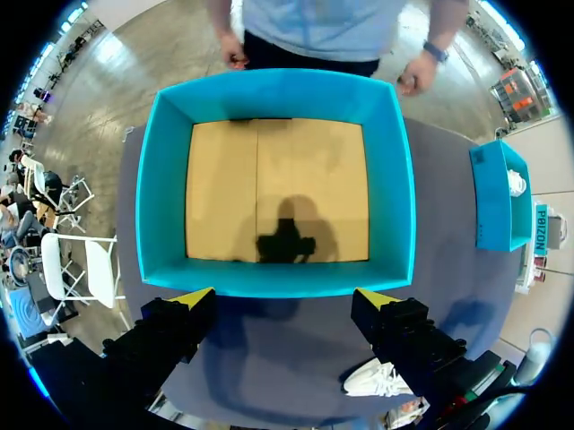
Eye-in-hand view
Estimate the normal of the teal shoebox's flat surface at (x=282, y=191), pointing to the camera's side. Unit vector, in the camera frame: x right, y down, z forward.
x=0.02, y=-0.02, z=-1.00
